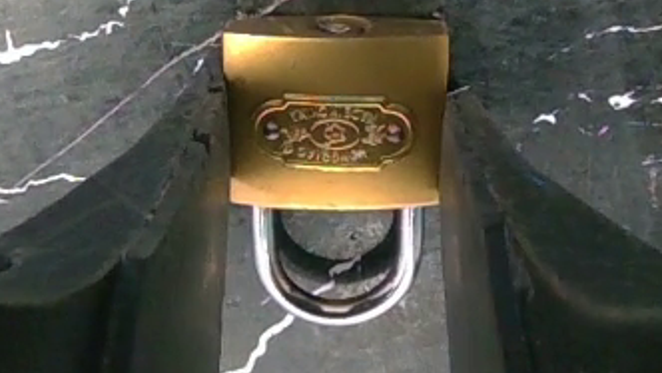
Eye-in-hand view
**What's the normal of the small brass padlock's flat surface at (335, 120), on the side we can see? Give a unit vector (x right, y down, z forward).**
x=-0.06, y=0.40, z=-0.91

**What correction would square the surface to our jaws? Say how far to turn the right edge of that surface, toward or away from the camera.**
turn it away from the camera by 2 deg

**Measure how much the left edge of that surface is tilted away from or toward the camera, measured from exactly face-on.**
away by 3 deg

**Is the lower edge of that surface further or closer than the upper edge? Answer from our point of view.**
further

